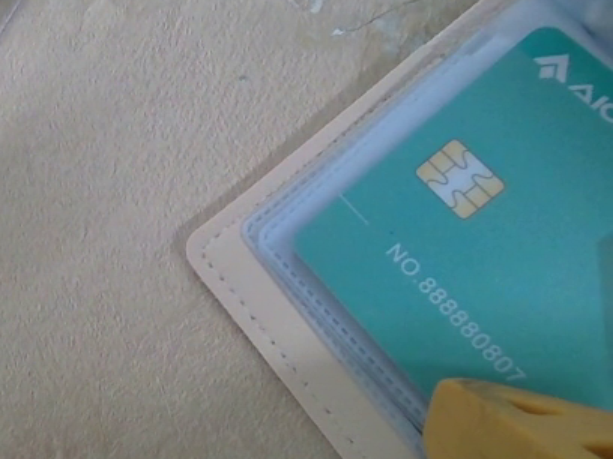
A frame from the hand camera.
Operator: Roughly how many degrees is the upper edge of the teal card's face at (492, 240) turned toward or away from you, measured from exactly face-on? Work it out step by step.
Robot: Normal (right, down, forward): (-0.07, -0.06, -1.00)
Result: 3° away.
